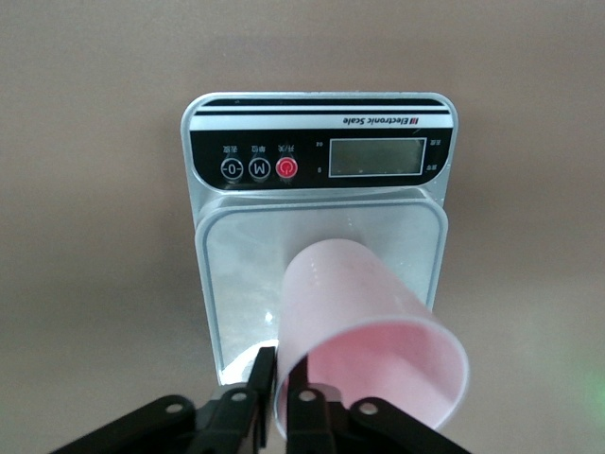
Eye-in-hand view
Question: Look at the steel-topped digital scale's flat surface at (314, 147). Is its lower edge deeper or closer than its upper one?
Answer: deeper

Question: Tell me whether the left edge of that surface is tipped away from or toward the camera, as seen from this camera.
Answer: toward

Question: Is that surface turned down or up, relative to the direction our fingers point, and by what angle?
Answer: down by 18 degrees

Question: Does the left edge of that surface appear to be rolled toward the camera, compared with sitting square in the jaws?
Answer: yes

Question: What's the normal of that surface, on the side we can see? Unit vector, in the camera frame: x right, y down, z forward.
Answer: (0.14, 0.38, -0.91)

